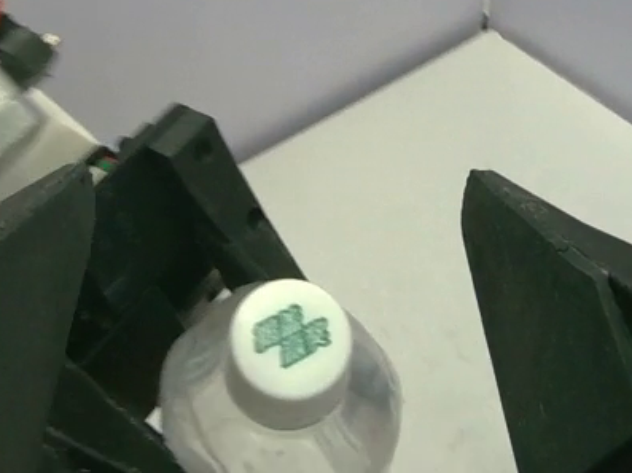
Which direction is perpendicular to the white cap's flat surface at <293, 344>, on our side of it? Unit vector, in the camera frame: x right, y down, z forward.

x=0.09, y=-0.27, z=-0.96

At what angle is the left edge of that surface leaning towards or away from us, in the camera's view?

3 degrees towards us

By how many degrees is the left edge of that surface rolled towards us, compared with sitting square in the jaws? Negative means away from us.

3

